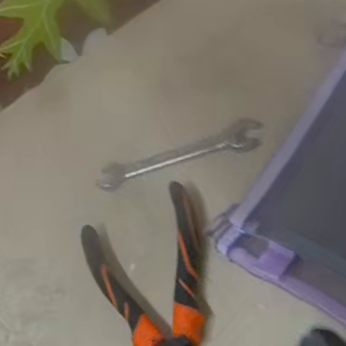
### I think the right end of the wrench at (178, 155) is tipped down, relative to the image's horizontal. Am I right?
No

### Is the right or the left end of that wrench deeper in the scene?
The left end

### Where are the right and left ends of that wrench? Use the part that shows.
(263, 128) and (97, 180)

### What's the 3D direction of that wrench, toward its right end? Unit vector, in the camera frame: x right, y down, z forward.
(0.93, -0.29, -0.22)

